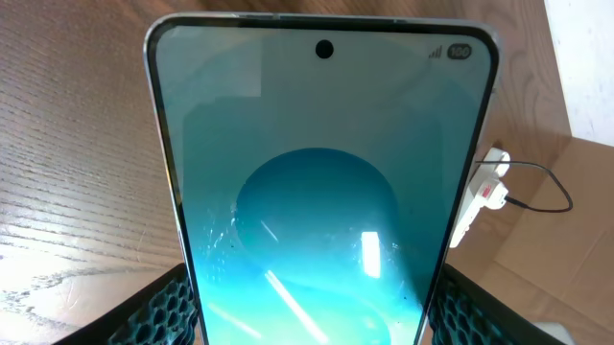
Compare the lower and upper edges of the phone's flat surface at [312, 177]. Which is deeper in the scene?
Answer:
lower
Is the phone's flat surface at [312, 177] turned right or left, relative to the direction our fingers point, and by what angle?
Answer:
left by 1 degree
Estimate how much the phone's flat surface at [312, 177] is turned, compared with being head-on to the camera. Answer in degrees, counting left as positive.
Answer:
0
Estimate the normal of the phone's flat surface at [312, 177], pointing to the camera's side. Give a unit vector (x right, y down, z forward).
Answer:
[-0.02, 0.40, -0.92]
